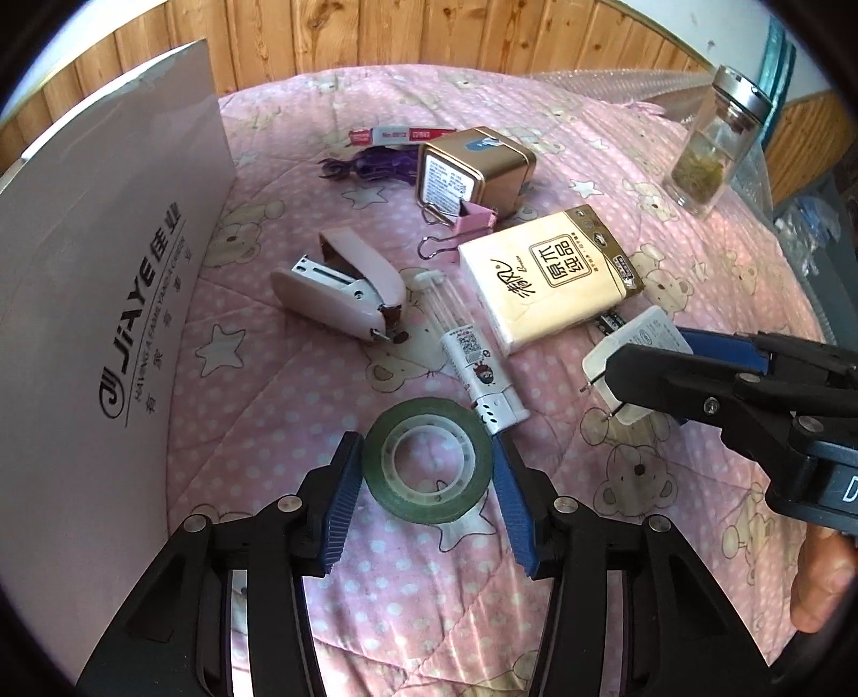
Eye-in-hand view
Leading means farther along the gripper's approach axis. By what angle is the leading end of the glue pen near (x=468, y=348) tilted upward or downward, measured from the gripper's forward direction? 40 deg up
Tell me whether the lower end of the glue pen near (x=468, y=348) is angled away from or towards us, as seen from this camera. towards
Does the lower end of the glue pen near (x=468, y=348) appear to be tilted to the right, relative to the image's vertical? yep
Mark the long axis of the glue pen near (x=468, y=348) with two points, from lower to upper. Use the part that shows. (x=511, y=427) and (x=423, y=270)
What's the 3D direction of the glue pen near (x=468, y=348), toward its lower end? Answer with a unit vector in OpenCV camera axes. (0.37, 0.76, -0.53)
